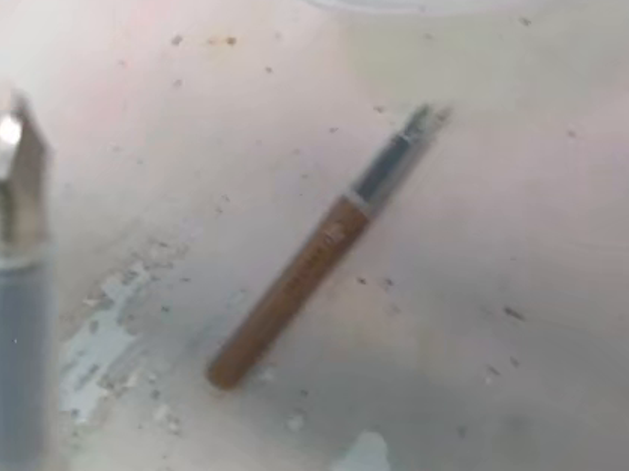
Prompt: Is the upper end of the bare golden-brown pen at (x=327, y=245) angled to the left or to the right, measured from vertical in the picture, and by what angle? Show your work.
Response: Ends: upper (x=437, y=107); lower (x=214, y=386)
Result: right by 39 deg

